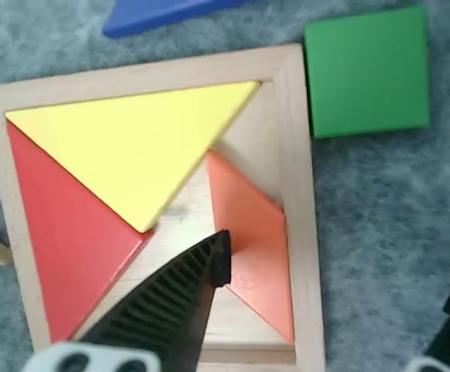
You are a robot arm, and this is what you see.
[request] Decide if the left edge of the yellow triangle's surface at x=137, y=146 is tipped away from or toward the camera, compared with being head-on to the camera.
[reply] Away
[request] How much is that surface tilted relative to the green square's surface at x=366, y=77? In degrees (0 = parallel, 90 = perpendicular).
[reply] 1 degree
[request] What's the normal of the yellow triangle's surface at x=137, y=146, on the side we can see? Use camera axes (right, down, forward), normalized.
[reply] x=-0.25, y=0.16, z=-0.95
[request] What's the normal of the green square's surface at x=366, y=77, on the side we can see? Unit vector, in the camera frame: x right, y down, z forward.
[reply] x=-0.25, y=0.15, z=-0.95
